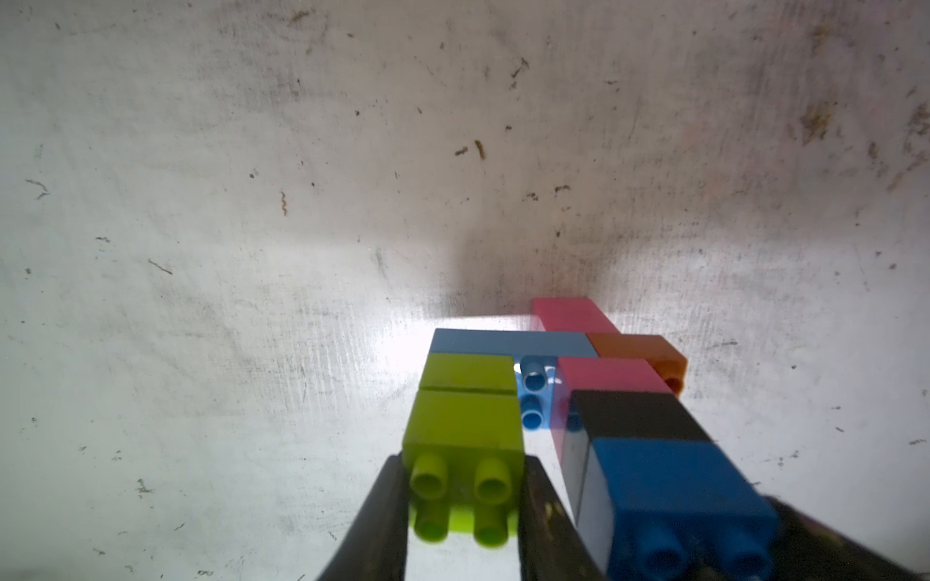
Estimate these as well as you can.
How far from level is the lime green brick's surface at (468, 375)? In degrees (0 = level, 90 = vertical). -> 87°
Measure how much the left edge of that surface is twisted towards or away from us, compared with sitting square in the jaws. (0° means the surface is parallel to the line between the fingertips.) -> 0°
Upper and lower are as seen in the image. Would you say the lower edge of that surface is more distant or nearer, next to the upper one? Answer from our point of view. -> nearer
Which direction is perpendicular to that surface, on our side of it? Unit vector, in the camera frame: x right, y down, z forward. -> (0.00, -0.93, -0.38)
